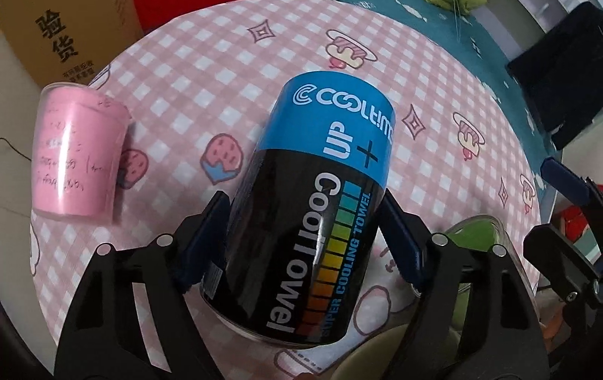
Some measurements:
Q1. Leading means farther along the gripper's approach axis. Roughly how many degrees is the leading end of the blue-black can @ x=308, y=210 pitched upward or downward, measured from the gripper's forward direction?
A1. Upward by 46 degrees

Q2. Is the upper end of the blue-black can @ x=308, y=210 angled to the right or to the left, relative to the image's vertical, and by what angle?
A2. To the right by 17 degrees

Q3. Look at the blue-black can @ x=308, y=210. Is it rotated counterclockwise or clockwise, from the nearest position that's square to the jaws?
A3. Clockwise

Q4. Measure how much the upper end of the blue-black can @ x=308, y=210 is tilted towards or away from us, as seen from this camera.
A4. Away from us by 15 degrees

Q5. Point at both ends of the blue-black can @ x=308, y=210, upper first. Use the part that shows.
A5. x=345, y=73 and x=265, y=341

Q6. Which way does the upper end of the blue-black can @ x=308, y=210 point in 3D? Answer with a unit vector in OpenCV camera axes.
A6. x=0.28, y=-0.93, z=0.25

